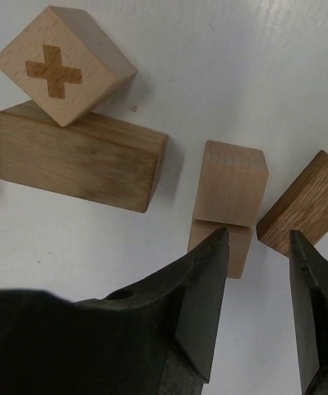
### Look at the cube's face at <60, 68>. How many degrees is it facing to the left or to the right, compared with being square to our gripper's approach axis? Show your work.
Normal (right, down, forward): [-0.16, 0.47, -0.87]
Fingers: [0.21, -0.77, 0.60]
Result: 8 degrees to the right

